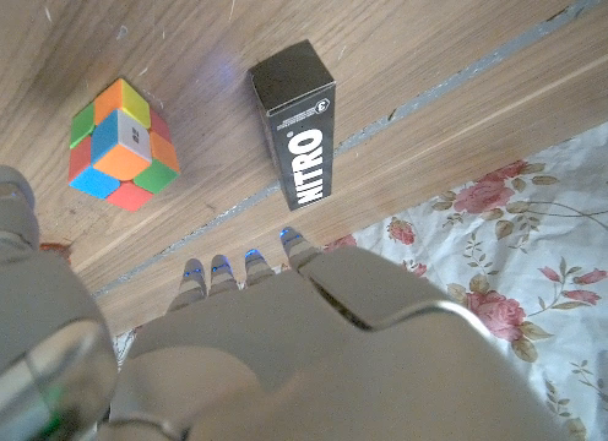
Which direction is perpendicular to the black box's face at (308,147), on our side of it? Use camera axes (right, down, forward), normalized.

(0.34, 0.85, -0.40)

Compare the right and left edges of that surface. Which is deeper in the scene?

The right edge

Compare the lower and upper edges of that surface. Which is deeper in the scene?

The lower edge

